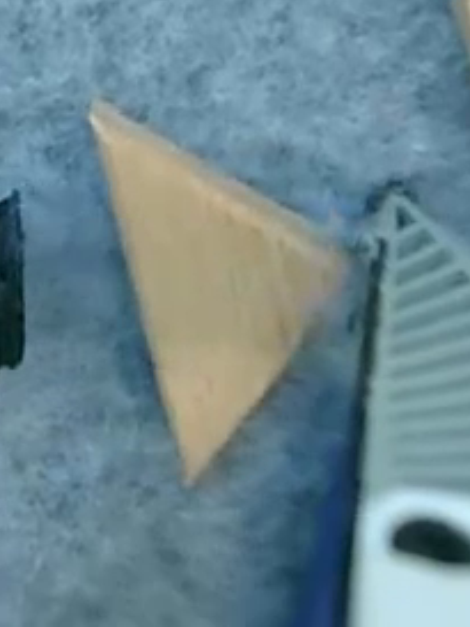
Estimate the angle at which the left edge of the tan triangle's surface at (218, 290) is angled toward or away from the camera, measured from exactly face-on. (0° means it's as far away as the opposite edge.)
toward by 3 deg
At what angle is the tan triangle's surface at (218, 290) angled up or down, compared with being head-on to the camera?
down by 29 deg
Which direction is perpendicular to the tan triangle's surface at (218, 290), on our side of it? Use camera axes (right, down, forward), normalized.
[0.05, 0.51, -0.86]
